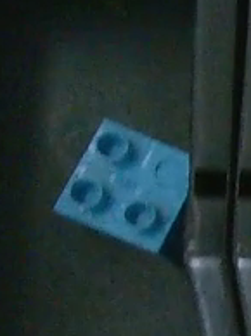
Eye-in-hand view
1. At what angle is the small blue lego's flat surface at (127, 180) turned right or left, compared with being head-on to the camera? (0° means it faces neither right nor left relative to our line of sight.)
19° left
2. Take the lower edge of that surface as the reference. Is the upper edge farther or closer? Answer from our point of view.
farther
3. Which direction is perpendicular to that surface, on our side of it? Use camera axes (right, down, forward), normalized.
(-0.31, -0.35, -0.88)
